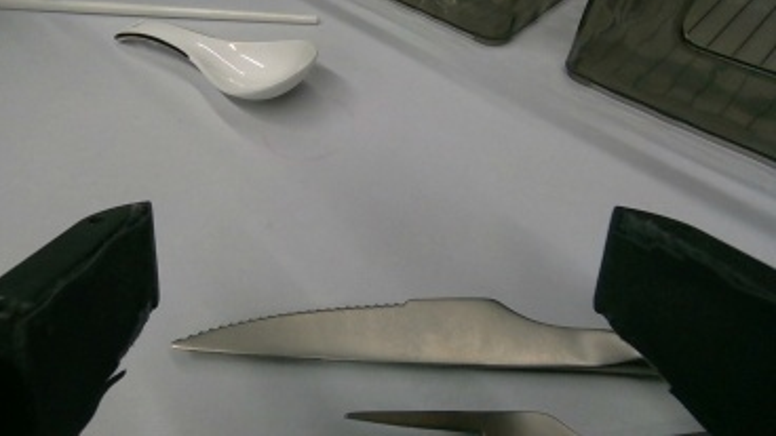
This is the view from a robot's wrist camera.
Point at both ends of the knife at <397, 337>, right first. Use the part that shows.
<650, 340> and <175, 334>
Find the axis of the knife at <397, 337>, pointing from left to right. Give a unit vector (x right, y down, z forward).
x=1.00, y=-0.02, z=0.00
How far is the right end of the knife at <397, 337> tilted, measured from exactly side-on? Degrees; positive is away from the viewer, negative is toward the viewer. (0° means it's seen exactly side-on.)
1
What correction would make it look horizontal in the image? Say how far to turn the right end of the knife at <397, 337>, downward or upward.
turn it 1° up
